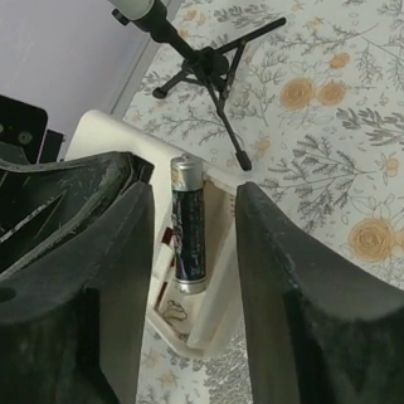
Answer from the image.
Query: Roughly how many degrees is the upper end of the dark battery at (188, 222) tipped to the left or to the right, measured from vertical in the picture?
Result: Left by 1°.
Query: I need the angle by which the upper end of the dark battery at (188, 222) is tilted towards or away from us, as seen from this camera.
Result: Towards by 5°.
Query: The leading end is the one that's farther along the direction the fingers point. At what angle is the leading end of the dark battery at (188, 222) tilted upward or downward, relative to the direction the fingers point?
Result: Up by 35°.
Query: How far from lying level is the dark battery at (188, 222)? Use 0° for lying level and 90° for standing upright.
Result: 24°.
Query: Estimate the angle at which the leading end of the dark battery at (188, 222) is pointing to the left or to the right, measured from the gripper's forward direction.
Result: Left by 1°.
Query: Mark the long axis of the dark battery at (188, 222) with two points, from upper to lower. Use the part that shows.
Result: (187, 154) and (189, 293)
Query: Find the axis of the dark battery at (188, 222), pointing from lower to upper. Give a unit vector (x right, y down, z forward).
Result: [-0.02, -1.00, -0.05]
